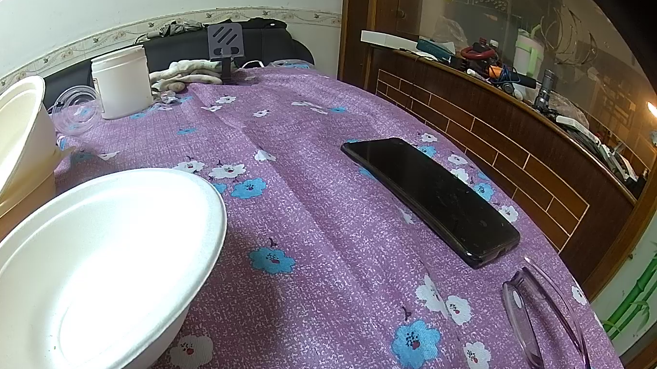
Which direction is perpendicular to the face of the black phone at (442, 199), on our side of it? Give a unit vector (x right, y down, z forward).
x=0.08, y=-0.84, z=-0.53
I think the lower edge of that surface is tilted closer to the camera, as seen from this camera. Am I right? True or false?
true
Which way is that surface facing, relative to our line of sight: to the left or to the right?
to the right
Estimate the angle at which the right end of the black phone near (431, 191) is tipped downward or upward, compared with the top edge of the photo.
downward by 39°
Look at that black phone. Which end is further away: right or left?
the left end
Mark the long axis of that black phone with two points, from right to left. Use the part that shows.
(506, 260) and (348, 133)
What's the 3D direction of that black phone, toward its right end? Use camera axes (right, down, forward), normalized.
x=0.55, y=0.48, z=-0.69
